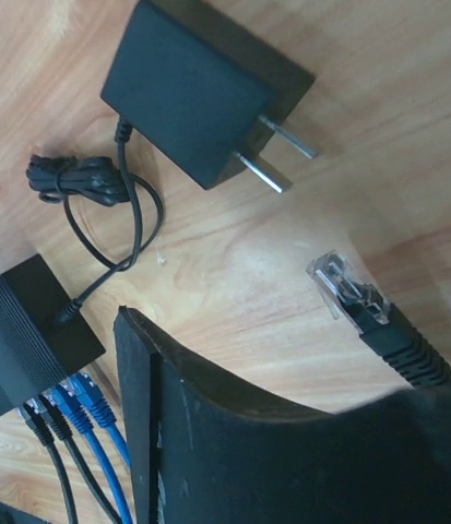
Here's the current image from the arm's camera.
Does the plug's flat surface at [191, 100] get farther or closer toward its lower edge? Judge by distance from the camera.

farther

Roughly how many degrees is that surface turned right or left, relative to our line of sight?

32° left

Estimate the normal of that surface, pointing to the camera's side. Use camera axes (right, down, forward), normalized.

(-0.48, 0.38, -0.79)

